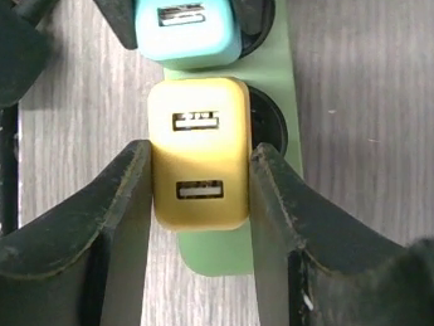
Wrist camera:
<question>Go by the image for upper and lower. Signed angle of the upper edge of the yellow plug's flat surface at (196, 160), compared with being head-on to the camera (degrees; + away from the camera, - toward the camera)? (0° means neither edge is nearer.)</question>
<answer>-5</answer>
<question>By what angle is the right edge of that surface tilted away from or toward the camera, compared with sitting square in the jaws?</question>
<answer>toward by 3 degrees</answer>
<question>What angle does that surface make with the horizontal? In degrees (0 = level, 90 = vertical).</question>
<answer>7 degrees</answer>
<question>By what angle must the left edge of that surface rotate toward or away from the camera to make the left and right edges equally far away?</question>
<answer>turn it toward the camera by 4 degrees</answer>
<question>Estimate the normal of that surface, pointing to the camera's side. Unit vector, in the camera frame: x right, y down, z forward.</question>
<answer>[-0.04, 0.09, -1.00]</answer>
